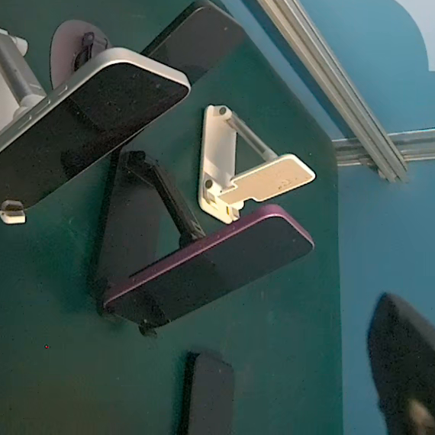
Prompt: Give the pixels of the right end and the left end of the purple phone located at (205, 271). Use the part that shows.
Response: (304, 224) and (106, 318)

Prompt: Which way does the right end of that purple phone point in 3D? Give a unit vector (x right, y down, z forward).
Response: [0.85, -0.41, -0.33]

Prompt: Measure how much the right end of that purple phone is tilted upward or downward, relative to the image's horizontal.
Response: Upward by 26°

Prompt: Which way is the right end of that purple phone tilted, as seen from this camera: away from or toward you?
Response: Toward me

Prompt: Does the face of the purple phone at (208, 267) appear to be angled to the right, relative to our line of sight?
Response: Yep

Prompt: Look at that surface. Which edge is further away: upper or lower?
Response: The lower edge

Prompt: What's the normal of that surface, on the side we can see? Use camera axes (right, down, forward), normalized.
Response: [0.22, 0.83, -0.51]

